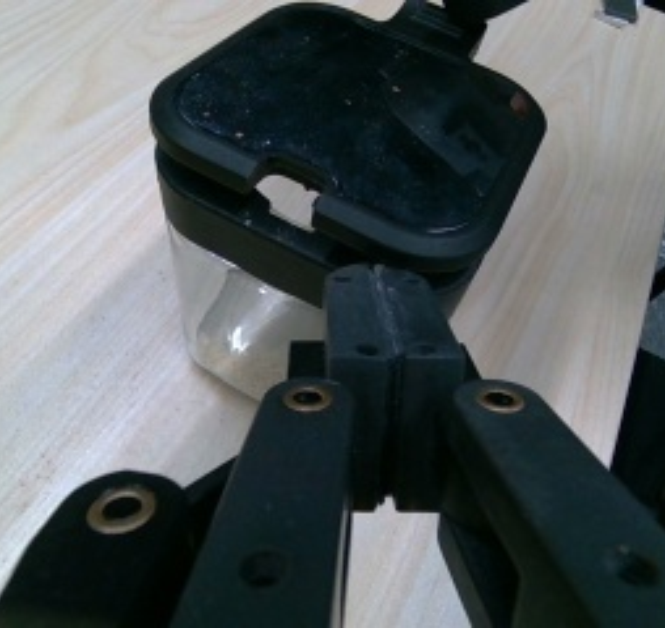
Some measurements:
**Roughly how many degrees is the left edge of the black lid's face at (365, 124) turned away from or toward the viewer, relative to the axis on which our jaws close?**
9° toward.

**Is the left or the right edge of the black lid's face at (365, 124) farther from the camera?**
Right.

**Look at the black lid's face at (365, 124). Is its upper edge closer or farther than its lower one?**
Farther.

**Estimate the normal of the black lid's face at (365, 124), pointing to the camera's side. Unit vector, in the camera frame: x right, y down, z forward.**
x=0.15, y=-0.54, z=-0.83

